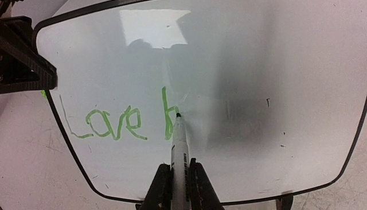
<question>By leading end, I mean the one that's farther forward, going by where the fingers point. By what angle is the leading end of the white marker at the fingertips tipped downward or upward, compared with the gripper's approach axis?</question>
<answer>17° down.</answer>
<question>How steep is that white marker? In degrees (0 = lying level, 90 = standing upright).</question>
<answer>43°.</answer>
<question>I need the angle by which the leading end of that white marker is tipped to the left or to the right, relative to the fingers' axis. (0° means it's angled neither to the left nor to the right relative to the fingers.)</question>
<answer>1° left.</answer>
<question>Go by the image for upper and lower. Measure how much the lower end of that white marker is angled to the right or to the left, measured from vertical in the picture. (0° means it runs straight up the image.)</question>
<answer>1° right.</answer>
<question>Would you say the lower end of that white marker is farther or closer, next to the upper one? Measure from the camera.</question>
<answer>Closer.</answer>
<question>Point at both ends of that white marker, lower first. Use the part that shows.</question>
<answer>(x=181, y=209) and (x=178, y=113)</answer>
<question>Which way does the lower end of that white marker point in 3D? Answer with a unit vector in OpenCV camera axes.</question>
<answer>[0.03, 0.33, -0.95]</answer>
